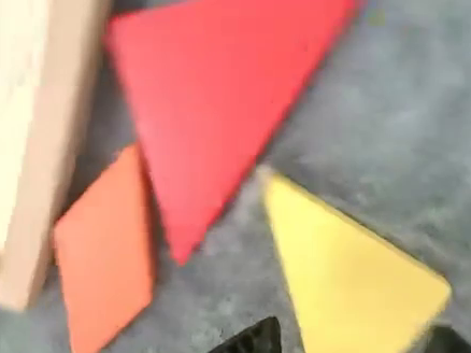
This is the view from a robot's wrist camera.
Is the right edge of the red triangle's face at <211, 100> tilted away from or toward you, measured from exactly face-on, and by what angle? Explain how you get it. Normal (right, down, forward): [-0.10, 0.20, -0.97]
Result: toward me by 8°
